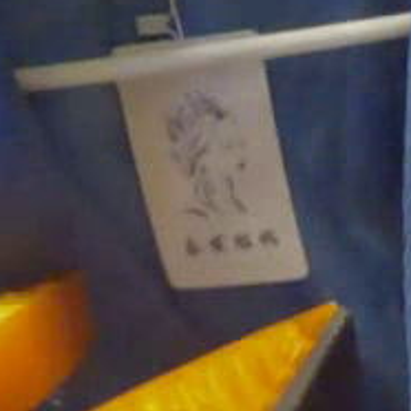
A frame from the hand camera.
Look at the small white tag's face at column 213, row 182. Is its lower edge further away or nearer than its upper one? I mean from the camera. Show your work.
Normal (right, down, forward): x=0.02, y=0.50, z=-0.87
Result: Further away
